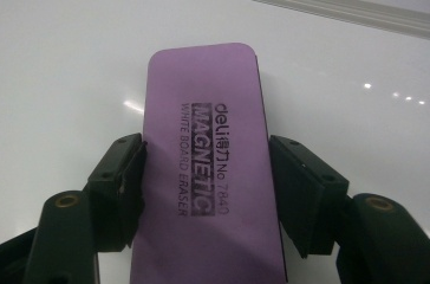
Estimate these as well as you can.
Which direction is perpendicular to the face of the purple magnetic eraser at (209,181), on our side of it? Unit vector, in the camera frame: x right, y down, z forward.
[-0.02, -0.38, -0.92]
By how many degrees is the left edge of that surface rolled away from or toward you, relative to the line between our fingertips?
9 deg away from me
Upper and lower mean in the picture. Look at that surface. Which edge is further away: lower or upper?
the upper edge
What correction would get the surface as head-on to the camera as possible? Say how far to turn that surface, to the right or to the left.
turn it 2 deg to the right
